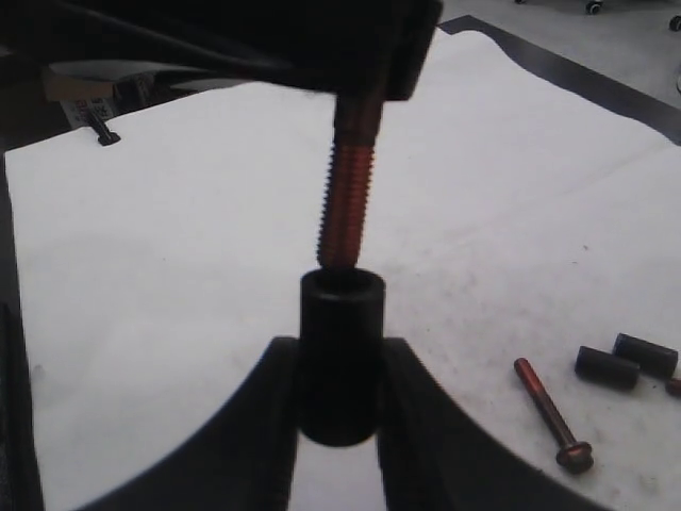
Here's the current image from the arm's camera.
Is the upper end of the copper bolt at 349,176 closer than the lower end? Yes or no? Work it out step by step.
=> Ends: upper 360,79; lower 338,269
Axis, lower to upper (right, down, forward): (0.11, -0.94, -0.32)
Result: yes
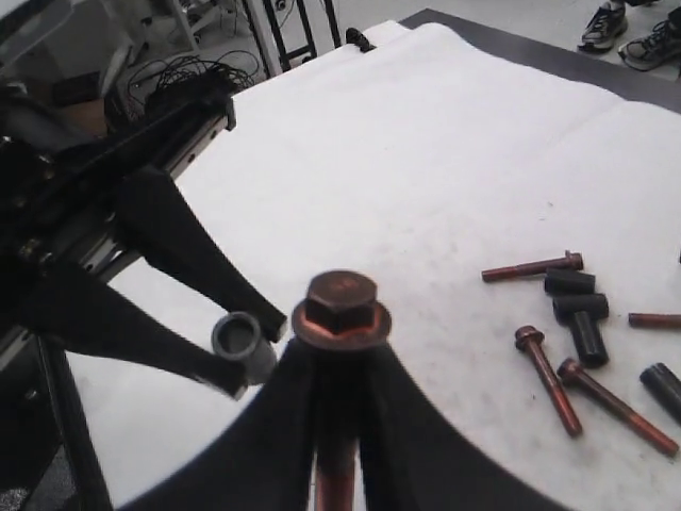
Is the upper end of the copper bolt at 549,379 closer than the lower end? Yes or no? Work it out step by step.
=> Ends: upper 521,327; lower 579,435
Axis, lower to upper (right, down, forward): (-0.18, -0.71, 0.68)
Result: no
